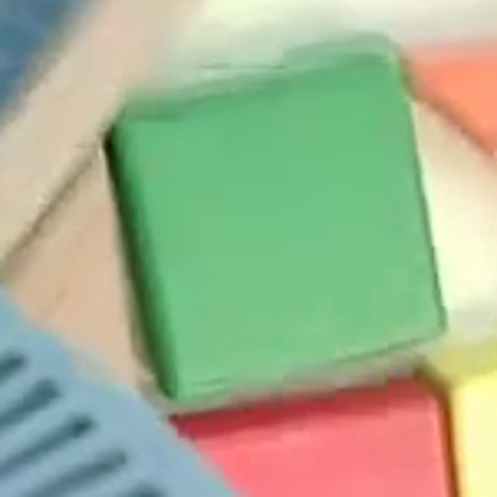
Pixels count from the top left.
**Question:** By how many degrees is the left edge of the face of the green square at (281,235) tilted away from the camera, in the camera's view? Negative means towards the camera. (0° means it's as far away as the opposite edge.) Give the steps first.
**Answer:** Normal (right, down, forward): (0.34, 0.26, -0.90)
Result: -22

